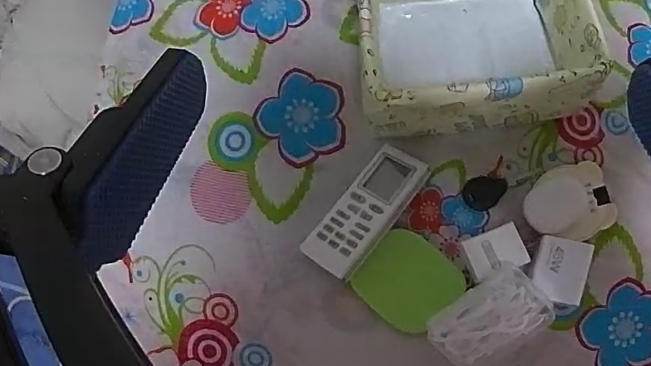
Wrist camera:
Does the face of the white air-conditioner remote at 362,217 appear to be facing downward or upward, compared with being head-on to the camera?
Up.
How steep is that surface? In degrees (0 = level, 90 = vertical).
15 degrees.
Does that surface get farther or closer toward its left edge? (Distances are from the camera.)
Farther.
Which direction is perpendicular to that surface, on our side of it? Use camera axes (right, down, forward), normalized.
x=-0.28, y=-0.41, z=-0.87
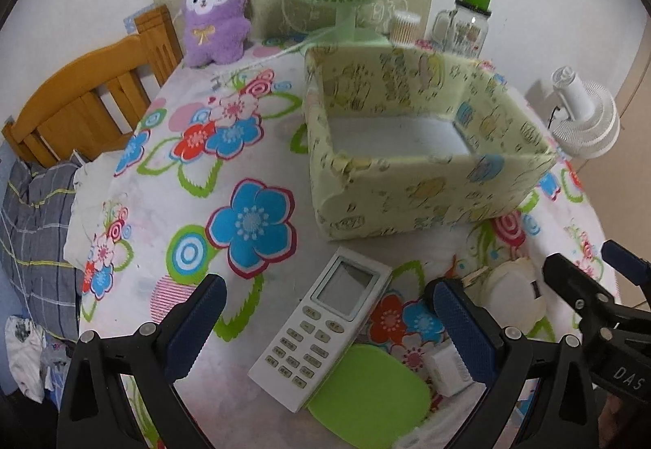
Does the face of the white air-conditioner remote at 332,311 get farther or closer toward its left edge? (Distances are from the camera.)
Farther.
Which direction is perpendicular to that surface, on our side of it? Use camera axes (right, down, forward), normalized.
x=-0.20, y=-0.61, z=-0.77
